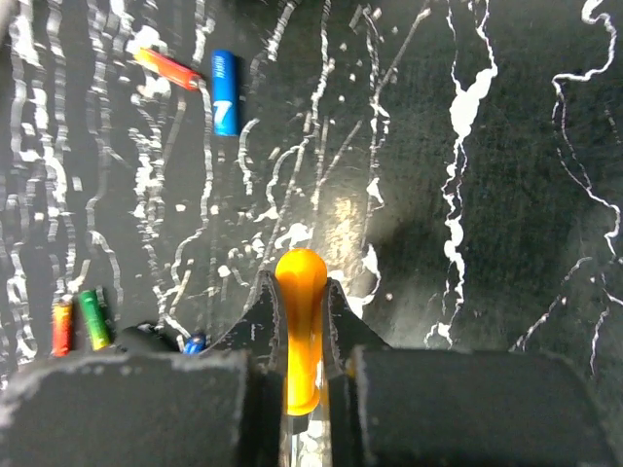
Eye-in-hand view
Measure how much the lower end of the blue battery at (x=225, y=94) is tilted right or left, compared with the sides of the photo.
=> 2 degrees right
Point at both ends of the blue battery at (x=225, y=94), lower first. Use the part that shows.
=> (x=227, y=135) and (x=223, y=50)
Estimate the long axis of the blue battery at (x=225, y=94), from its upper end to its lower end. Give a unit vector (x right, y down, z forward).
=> (0.01, 0.99, 0.14)
